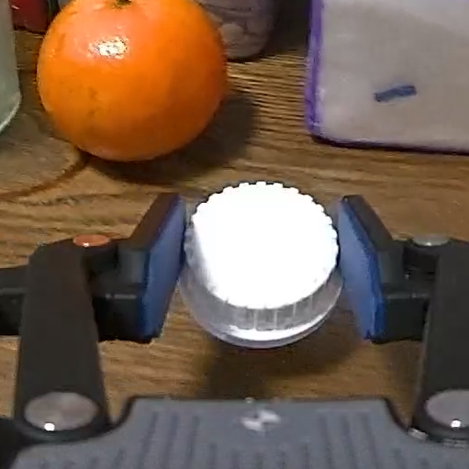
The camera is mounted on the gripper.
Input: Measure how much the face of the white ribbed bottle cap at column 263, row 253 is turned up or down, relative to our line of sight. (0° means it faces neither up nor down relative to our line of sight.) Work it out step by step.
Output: Normal (right, down, forward): x=-0.05, y=-0.53, z=-0.84
Result: up by 31°
